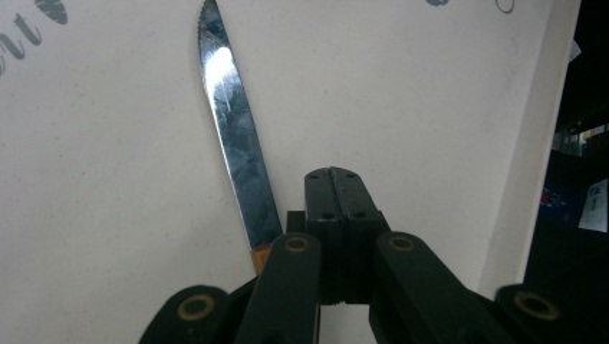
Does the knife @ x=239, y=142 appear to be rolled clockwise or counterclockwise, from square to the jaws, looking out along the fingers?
CCW
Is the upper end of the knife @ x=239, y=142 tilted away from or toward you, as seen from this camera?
away
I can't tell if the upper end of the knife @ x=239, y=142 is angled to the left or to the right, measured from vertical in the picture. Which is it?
left
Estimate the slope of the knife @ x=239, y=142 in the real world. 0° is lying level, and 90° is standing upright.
1 degree
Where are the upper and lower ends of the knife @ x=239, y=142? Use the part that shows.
x=200, y=1 and x=274, y=268
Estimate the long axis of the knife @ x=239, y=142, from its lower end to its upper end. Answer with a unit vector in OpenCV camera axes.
[-0.29, -0.94, 0.17]
